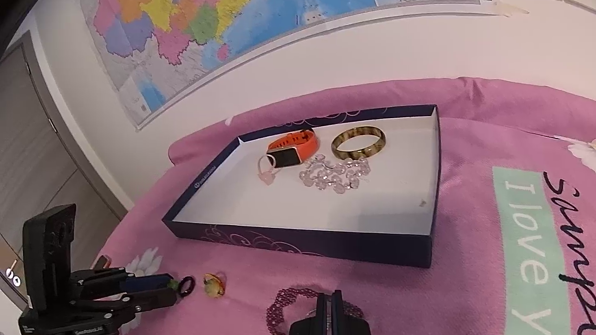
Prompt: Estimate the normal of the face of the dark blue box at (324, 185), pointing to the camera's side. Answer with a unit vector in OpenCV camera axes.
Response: (-0.39, -0.78, -0.48)

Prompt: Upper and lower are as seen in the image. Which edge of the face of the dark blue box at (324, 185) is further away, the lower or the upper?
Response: the upper edge

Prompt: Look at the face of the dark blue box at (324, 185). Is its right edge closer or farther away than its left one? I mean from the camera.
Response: closer

